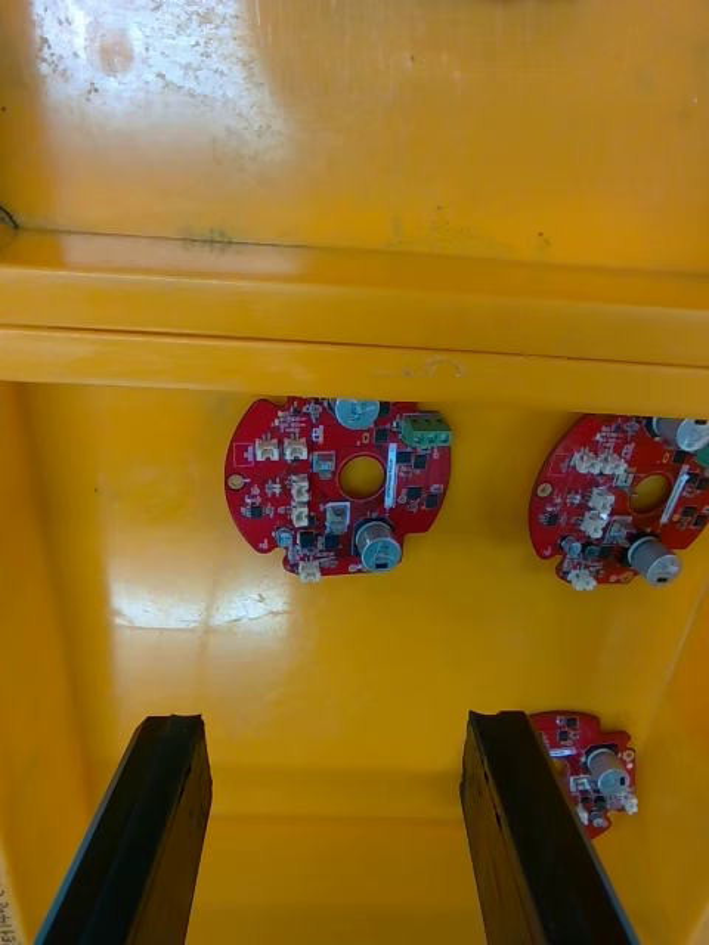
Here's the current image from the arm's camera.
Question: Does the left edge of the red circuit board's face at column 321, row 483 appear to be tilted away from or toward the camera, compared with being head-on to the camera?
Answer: Toward

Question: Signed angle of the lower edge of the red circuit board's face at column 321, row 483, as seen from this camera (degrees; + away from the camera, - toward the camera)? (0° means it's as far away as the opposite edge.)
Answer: 26

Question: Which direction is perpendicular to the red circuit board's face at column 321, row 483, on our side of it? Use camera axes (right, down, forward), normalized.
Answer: (0.19, 0.41, -0.89)

